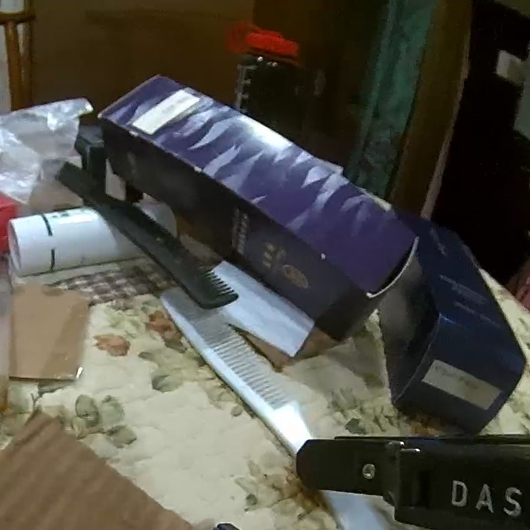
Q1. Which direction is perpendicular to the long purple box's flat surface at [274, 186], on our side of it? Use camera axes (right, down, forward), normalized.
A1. x=0.12, y=-0.51, z=-0.85

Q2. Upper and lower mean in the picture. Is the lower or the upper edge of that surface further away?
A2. The upper edge.

